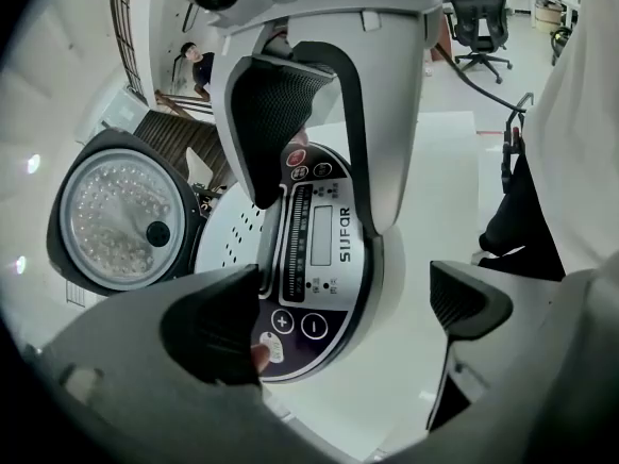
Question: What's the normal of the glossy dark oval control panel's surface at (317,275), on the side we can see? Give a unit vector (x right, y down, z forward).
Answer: x=-0.35, y=-0.24, z=-0.90

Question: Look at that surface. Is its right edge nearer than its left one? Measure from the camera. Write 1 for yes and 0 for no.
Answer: 1

